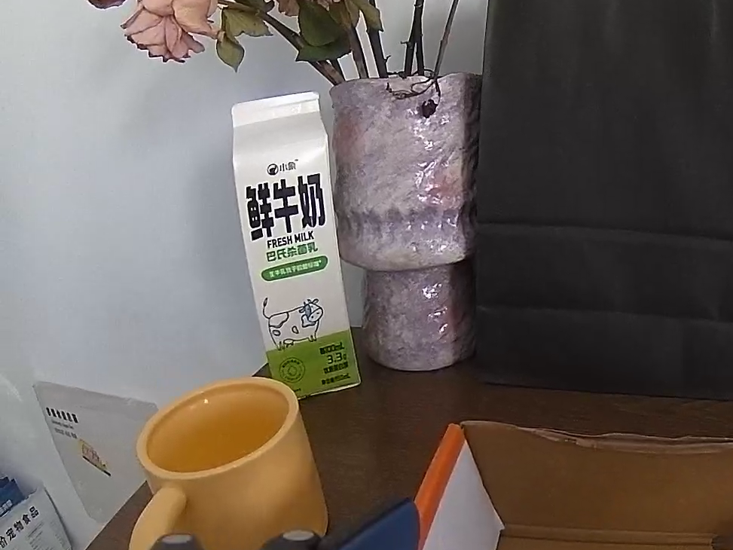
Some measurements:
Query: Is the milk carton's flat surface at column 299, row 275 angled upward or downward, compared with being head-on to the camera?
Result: Down
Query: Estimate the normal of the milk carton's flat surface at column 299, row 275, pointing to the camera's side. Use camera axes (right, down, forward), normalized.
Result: x=0.21, y=0.24, z=-0.95
